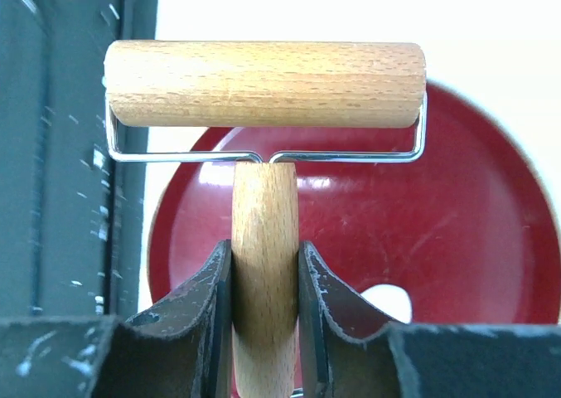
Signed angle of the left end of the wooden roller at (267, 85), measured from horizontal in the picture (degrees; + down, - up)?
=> 0
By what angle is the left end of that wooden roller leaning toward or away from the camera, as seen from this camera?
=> 2 degrees away
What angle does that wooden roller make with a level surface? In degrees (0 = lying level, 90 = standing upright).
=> 6 degrees
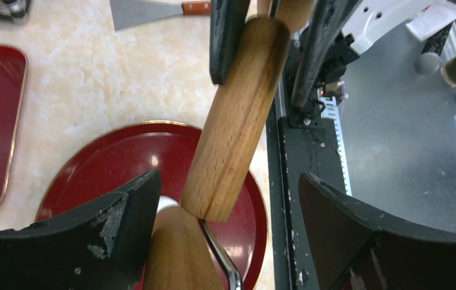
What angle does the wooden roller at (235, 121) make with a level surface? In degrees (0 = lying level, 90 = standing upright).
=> 25 degrees
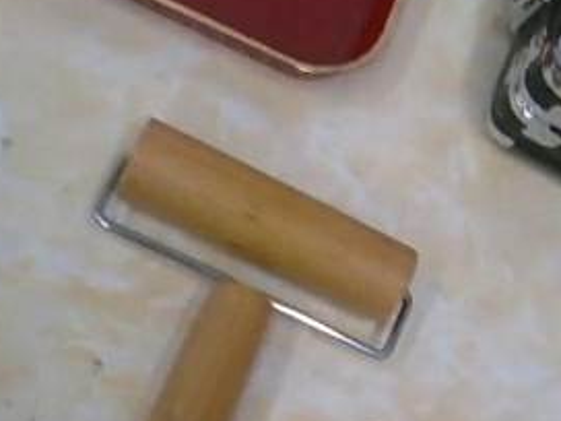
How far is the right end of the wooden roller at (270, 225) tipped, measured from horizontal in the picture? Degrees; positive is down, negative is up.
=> 26
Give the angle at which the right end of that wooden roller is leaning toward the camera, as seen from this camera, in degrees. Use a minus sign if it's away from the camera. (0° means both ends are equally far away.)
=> -5
